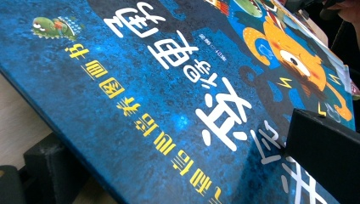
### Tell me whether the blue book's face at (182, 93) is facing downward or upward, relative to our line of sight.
Upward.

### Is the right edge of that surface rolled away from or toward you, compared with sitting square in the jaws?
Away from me.

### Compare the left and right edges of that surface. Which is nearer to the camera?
The left edge.

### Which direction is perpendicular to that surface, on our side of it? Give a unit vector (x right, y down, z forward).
(0.43, -0.48, -0.76)

